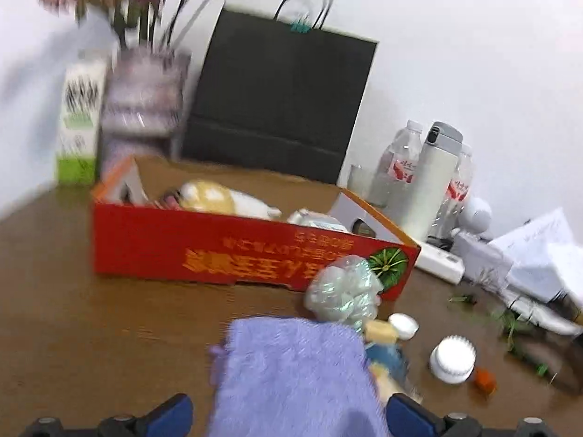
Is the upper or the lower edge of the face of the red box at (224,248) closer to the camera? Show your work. Normal (right, down, forward): x=0.24, y=0.41, z=-0.88
Result: Upper
